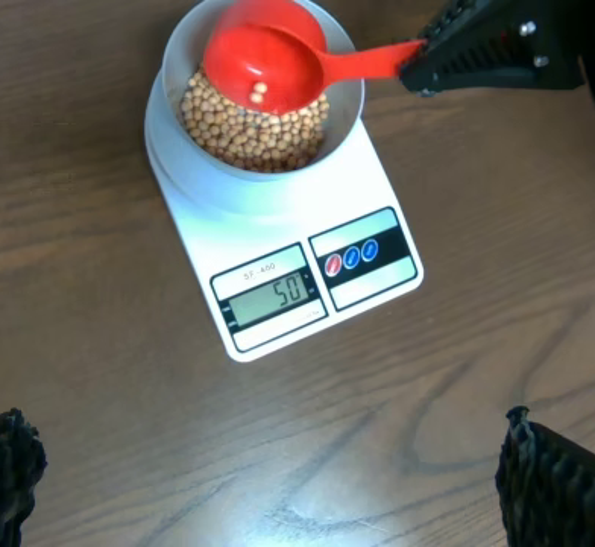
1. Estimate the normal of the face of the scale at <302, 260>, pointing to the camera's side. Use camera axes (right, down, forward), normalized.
[0.23, -0.05, -0.97]
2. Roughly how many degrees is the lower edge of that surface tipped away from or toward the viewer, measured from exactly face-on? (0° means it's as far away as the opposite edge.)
Toward by 4°
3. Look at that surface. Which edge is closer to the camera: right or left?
Left
